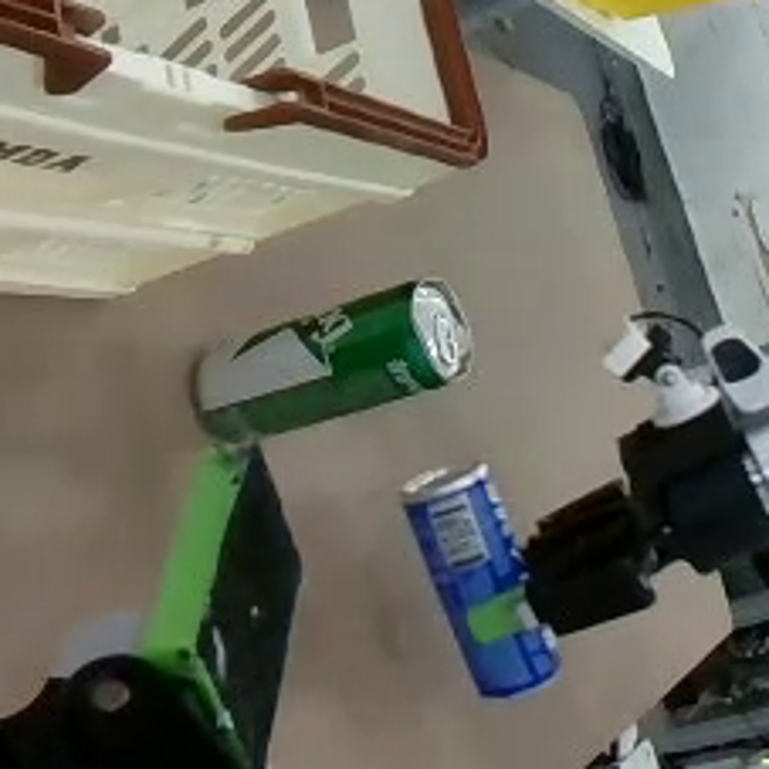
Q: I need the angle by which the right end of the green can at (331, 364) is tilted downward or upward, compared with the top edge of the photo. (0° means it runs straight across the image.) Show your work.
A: Ends: right (464, 319); left (197, 408)
Result: 18° upward
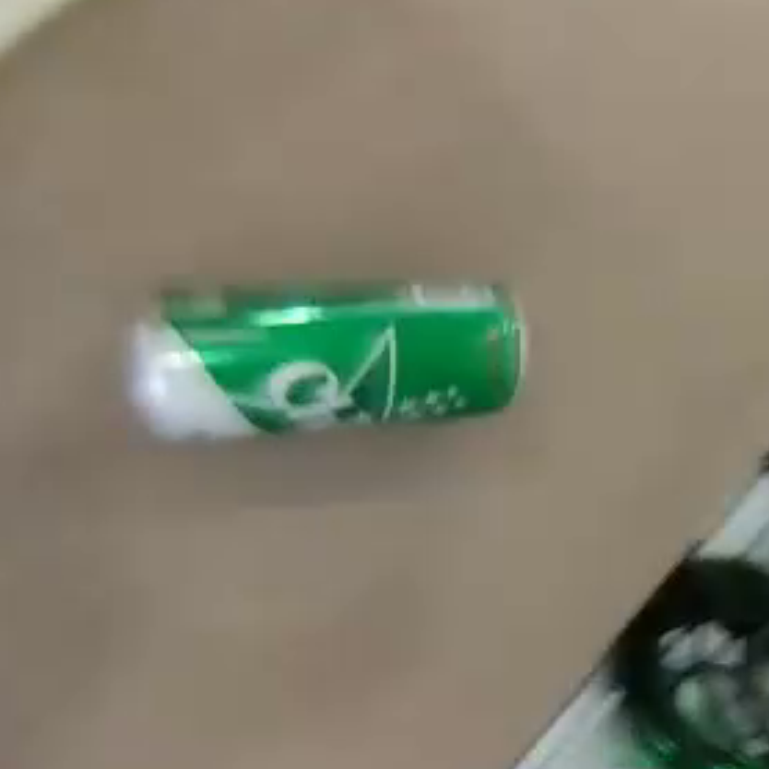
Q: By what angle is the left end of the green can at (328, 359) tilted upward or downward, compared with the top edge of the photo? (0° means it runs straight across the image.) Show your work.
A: Ends: left (130, 371); right (527, 350)
Result: 3° downward
